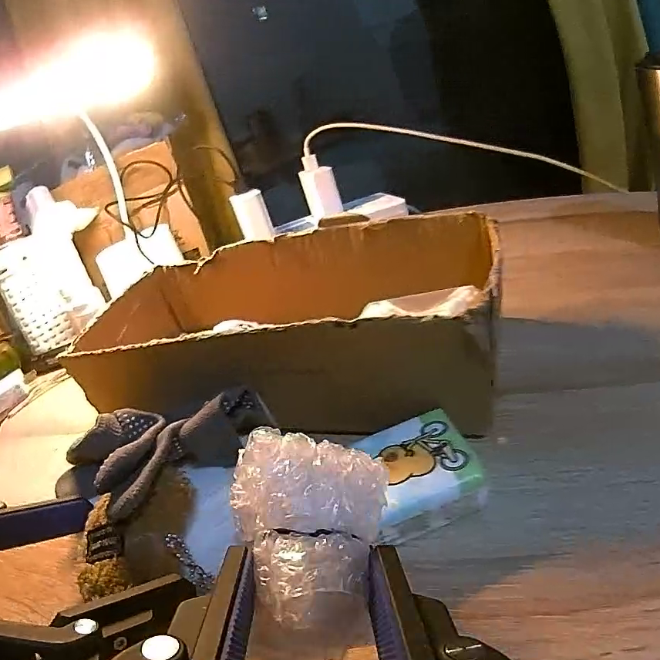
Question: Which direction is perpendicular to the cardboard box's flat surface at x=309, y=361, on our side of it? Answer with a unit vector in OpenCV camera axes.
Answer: x=-0.27, y=0.63, z=-0.73

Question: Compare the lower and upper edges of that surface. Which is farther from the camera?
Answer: The lower edge

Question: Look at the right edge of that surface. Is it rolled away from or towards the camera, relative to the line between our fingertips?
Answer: Towards the camera

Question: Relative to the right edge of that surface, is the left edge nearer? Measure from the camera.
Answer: No

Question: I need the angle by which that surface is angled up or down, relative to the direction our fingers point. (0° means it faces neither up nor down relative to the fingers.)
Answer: Down by 39 deg

